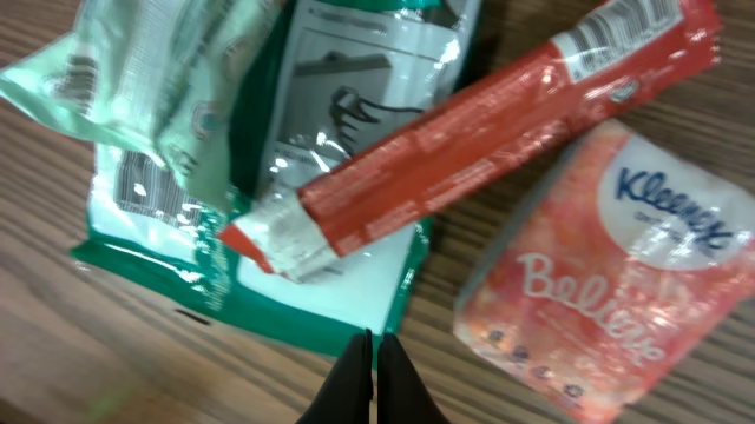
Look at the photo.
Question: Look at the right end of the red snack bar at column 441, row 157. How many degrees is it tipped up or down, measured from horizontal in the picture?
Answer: 30 deg up

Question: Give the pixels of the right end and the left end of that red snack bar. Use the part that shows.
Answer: column 712, row 4 and column 239, row 272

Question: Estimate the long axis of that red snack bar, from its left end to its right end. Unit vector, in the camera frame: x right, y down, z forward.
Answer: x=0.85, y=-0.47, z=-0.23

